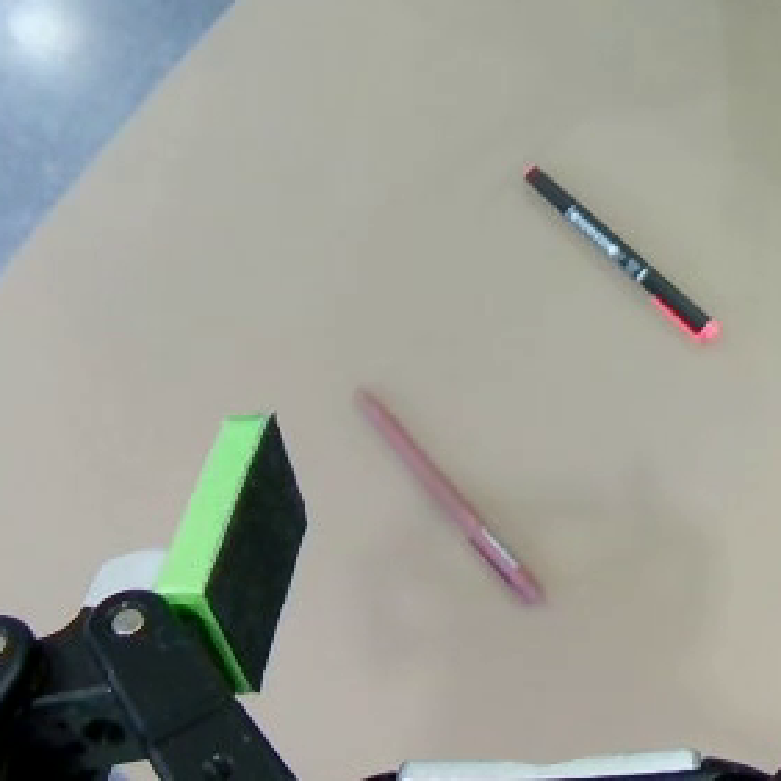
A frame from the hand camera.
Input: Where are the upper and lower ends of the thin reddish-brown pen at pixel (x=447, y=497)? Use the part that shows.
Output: (x=359, y=390) and (x=538, y=602)
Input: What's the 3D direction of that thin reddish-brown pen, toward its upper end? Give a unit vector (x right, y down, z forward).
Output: (-0.61, -0.75, 0.25)
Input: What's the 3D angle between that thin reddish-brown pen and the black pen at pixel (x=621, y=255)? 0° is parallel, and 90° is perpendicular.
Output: 4 degrees.
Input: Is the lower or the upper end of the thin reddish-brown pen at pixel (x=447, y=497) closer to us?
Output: The lower end.
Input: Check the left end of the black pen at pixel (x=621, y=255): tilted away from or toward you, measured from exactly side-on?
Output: Away from me.
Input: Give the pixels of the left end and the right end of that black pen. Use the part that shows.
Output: (x=528, y=169) and (x=715, y=340)
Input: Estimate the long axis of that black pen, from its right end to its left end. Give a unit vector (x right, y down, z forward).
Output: (-0.67, -0.70, 0.24)
